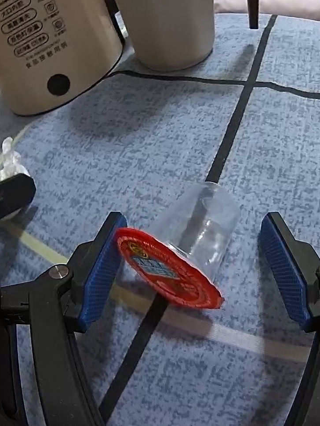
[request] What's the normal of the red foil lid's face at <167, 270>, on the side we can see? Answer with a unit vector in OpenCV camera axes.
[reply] (-0.48, 0.60, -0.64)
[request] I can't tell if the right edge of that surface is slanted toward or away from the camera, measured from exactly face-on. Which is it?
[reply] Toward.
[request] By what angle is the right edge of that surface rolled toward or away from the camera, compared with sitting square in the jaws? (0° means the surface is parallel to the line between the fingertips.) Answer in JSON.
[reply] {"direction": "toward", "degrees": 23}
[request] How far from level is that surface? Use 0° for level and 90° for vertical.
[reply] 66°.
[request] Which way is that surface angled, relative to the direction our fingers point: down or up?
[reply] Down.
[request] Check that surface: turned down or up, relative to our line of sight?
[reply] Down.
